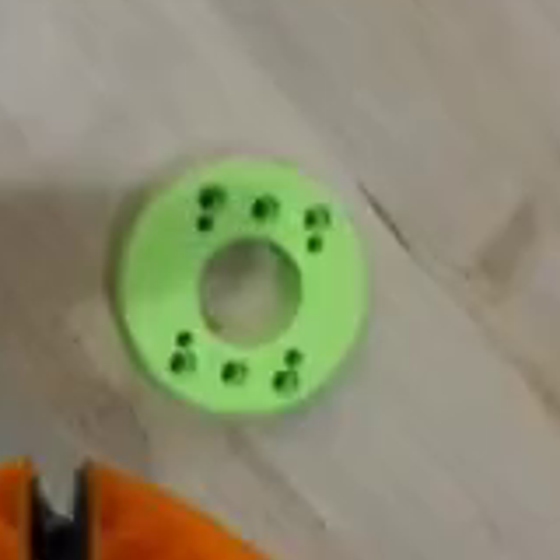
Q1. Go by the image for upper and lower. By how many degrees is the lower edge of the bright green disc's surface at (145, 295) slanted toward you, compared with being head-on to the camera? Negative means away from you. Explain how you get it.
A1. Normal (right, down, forward): (0.31, 0.04, -0.95)
Result: -3

